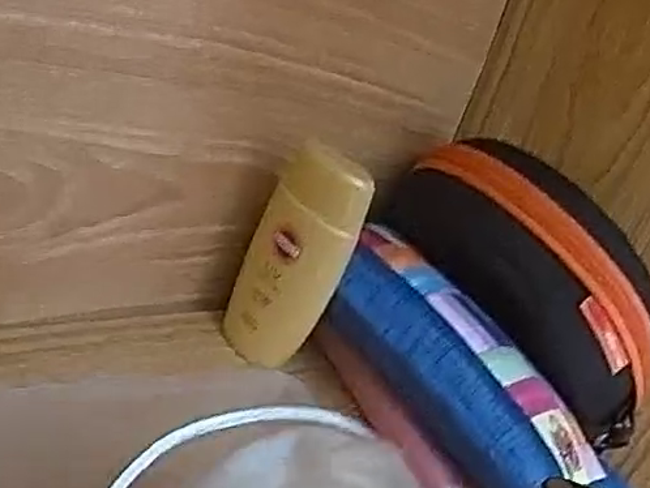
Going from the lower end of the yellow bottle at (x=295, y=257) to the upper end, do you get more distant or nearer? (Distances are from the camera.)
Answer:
nearer
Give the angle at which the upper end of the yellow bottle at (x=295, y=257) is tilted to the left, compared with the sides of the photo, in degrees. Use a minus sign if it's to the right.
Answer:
-23
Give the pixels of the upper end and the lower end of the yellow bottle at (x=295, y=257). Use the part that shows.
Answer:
(x=336, y=153) and (x=249, y=359)
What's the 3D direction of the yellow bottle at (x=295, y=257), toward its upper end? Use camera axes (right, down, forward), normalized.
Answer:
x=0.41, y=-0.85, z=-0.33
